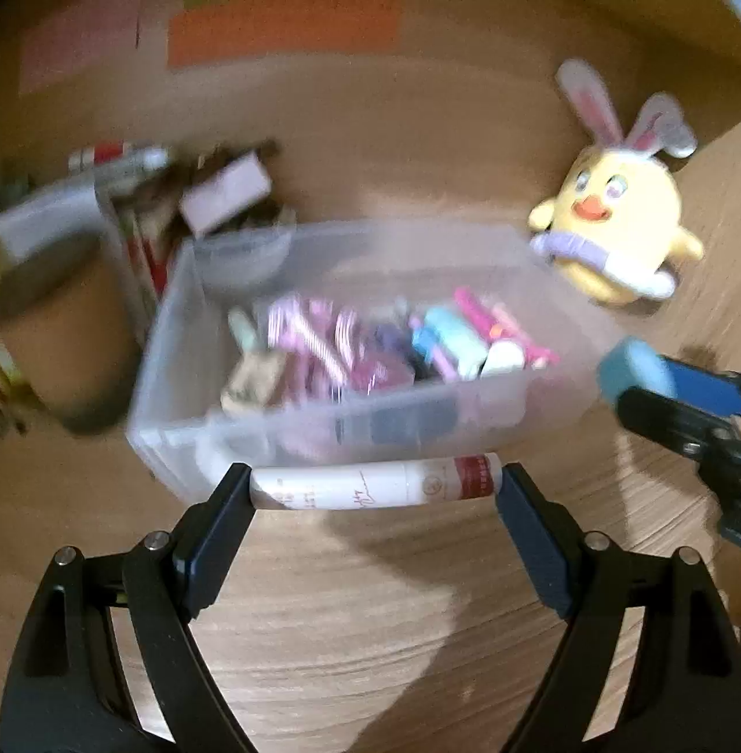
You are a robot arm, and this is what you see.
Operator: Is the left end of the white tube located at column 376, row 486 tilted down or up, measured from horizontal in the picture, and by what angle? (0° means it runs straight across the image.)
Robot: down by 3 degrees
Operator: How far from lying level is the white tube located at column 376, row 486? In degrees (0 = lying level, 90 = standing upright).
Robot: 3 degrees
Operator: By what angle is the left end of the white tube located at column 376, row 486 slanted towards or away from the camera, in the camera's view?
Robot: towards the camera by 3 degrees
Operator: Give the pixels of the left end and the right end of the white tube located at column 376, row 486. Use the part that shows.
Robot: column 250, row 489 and column 502, row 474
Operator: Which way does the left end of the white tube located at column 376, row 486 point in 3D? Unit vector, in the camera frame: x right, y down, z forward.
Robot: x=-1.00, y=0.04, z=-0.04
